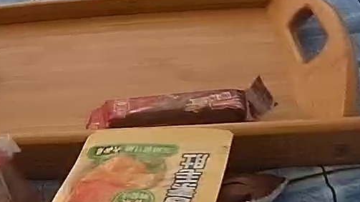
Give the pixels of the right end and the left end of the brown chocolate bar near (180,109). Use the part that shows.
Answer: (274,102) and (86,116)
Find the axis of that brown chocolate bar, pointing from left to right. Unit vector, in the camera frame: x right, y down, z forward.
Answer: x=1.00, y=-0.07, z=0.02
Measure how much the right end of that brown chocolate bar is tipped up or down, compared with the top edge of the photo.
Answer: Up by 4°.
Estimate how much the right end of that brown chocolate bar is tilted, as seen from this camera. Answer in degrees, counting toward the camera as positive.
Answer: -1
